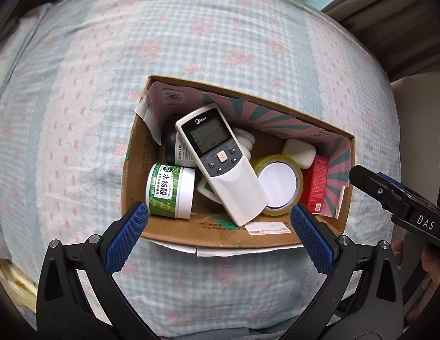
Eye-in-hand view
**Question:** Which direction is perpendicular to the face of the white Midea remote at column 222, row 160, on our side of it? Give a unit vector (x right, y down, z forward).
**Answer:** [0.26, 0.13, -0.96]

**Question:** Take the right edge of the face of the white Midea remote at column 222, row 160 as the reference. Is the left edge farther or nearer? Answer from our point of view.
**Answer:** nearer

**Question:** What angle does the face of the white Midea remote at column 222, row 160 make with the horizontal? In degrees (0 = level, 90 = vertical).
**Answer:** 7°

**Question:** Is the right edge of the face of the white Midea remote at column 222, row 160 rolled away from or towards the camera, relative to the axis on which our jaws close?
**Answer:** away

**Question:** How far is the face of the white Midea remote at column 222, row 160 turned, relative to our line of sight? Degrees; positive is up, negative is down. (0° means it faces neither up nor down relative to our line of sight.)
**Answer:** -5

